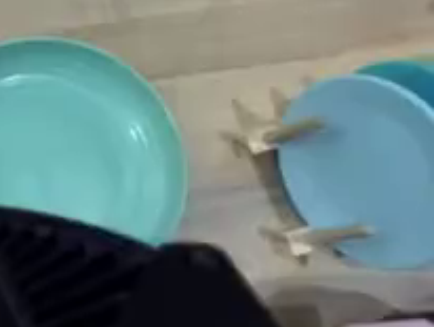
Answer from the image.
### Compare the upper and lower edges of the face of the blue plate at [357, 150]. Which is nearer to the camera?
Upper

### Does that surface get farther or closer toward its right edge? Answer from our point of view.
Closer

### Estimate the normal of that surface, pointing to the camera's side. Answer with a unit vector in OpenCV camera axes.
(-0.71, 0.30, -0.64)

